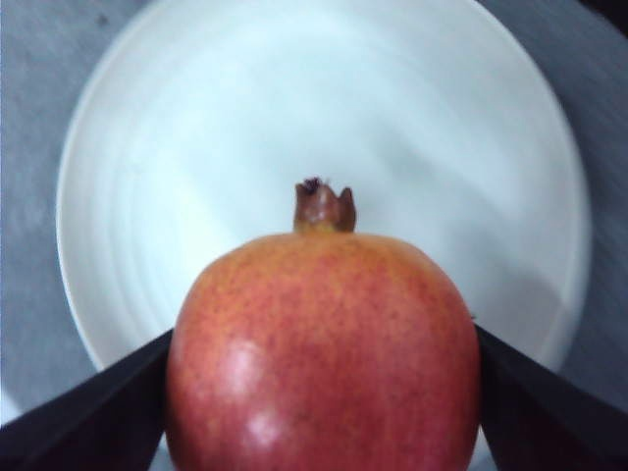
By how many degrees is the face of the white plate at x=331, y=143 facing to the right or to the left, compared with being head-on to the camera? 6 deg left.
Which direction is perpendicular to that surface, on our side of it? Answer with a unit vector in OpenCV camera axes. (-0.14, -0.01, -0.99)
